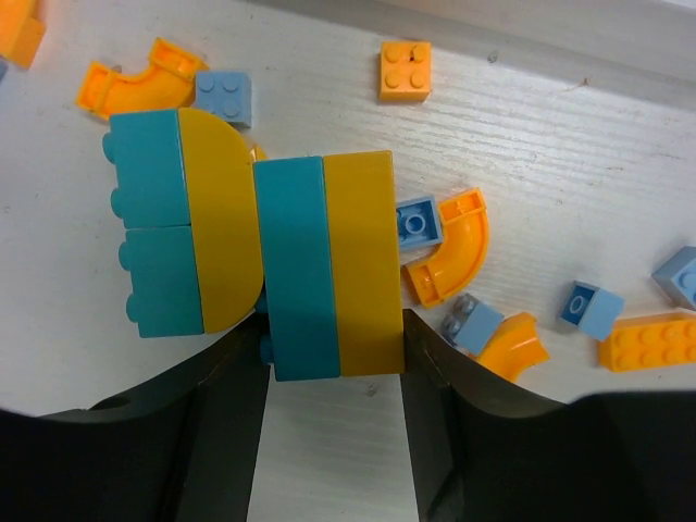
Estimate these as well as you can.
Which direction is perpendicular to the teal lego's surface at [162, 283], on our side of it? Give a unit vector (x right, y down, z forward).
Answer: (-0.03, 0.13, -0.99)
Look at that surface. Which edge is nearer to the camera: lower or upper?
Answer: The upper edge.
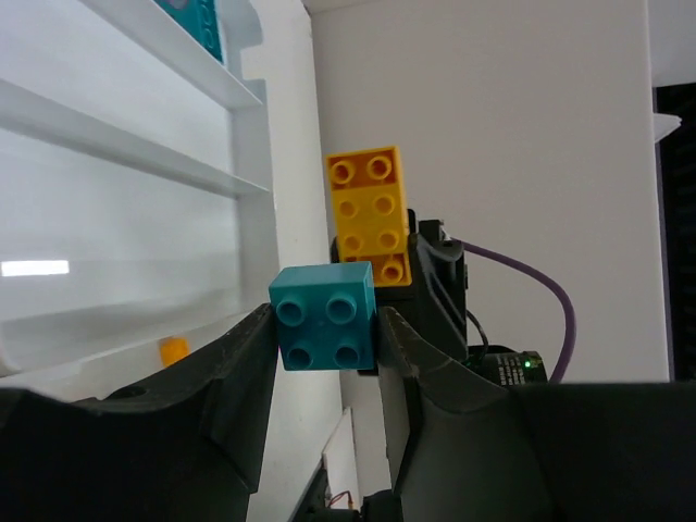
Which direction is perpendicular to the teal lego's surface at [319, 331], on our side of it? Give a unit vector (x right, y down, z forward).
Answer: (-0.08, 0.22, -0.97)
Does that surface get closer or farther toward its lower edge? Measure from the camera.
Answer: Farther.
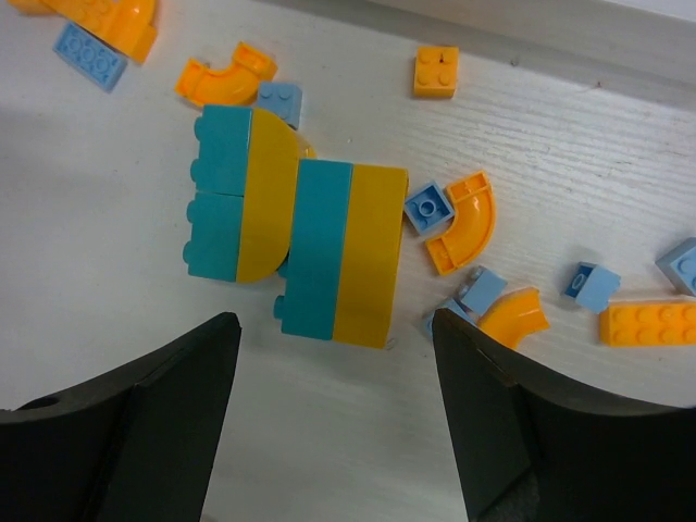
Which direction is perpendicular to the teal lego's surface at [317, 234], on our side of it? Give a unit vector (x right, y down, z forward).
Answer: (-0.16, 0.09, -0.98)
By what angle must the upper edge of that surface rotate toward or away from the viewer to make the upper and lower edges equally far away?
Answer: Turn it away from the viewer by 2 degrees.
